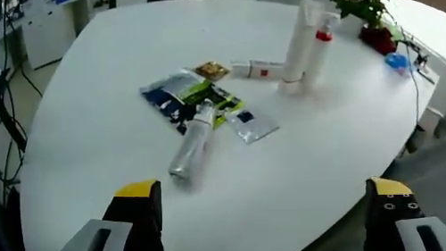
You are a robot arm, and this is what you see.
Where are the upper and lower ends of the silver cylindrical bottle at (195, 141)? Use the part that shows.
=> (212, 101) and (179, 180)
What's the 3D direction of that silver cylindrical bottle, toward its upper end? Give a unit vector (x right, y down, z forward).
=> [0.24, -0.71, 0.66]
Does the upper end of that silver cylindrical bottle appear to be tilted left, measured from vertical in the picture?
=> Nope.
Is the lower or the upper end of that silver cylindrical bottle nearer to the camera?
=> The lower end.
